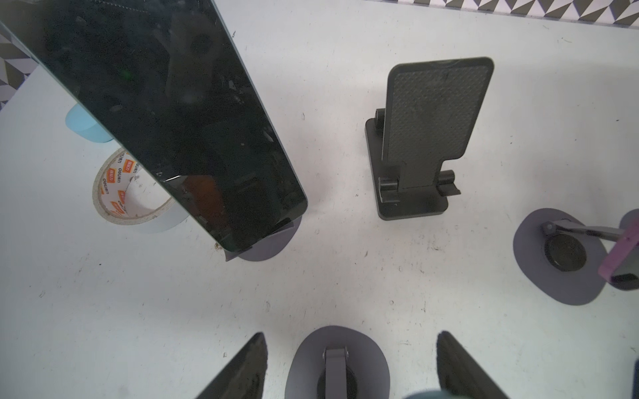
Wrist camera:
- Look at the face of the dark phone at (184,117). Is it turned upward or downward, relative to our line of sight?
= downward
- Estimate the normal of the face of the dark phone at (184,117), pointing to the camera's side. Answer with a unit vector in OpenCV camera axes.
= [0.41, 0.47, -0.78]
